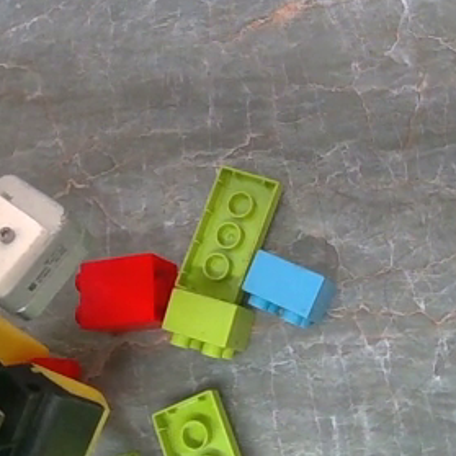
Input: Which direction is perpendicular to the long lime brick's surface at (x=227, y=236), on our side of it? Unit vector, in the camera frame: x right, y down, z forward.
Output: (-0.29, -0.25, -0.93)
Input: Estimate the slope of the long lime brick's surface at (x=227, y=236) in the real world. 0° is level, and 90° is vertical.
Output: 2 degrees.
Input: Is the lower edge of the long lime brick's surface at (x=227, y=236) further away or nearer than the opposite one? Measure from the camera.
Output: Nearer.
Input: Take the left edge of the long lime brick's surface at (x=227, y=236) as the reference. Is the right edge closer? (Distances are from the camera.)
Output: Yes.
